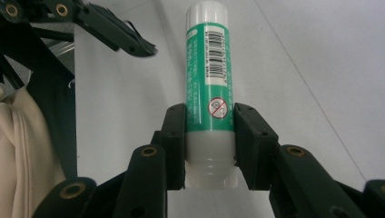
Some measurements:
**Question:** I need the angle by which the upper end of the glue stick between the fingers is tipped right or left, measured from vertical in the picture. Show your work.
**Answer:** Ends: upper [207, 1]; lower [211, 188]
Result: 1 deg left

